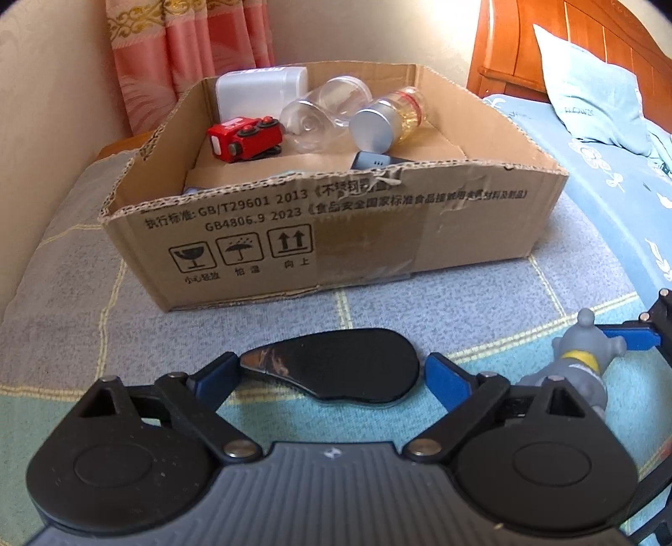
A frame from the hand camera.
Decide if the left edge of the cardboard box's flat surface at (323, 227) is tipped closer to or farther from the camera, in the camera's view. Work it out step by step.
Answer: Normal (right, down, forward): x=0.19, y=0.76, z=-0.62
Result: closer
